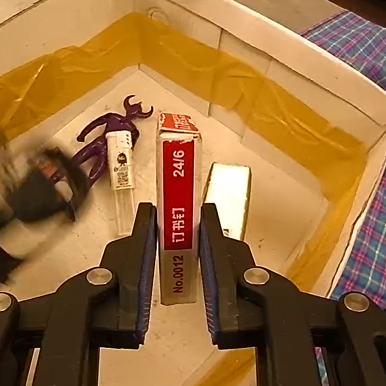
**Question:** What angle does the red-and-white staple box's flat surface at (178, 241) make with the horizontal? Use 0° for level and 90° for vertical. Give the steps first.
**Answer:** Normal (right, down, forward): [0.14, 0.40, -0.90]
Up: [0.08, -0.41, -0.91]
Result: 48°

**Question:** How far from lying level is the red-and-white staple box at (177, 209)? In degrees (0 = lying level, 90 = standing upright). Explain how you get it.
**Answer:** Ends: upper (176, 111); lower (178, 305)
Axis, lower to upper (right, down, forward): [0.01, -0.92, -0.39]
Up: [0.08, -0.41, -0.91]
Result: 47°

